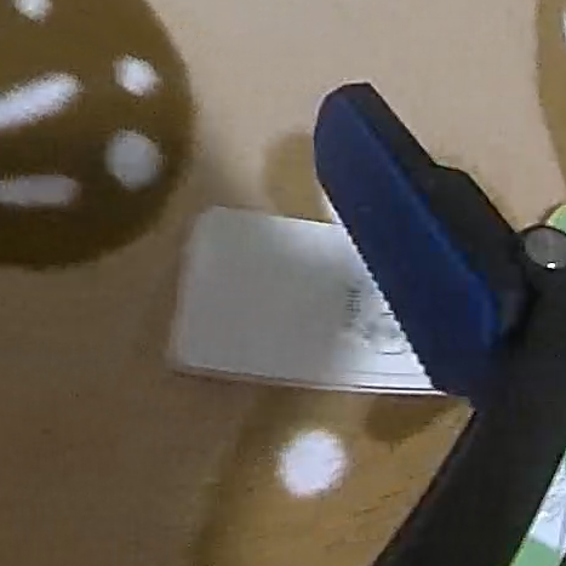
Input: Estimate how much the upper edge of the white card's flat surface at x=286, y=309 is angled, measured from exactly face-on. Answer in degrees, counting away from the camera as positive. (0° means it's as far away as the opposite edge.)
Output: 12
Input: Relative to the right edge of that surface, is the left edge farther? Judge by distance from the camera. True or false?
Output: False
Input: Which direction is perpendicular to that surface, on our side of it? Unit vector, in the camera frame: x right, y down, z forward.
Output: x=0.29, y=-0.24, z=-0.93
